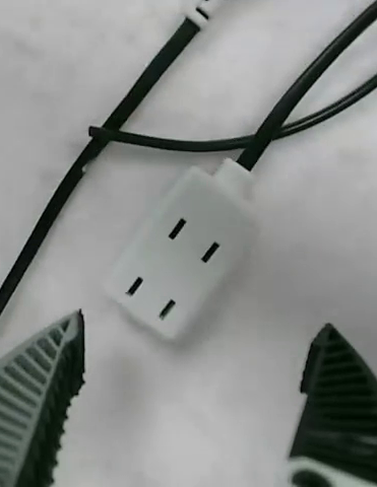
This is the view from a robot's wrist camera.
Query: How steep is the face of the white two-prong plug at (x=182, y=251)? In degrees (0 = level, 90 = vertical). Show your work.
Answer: Normal (right, down, forward): (-0.02, 0.15, -0.99)
Up: (-0.01, 0.21, -0.98)
Result: 3°
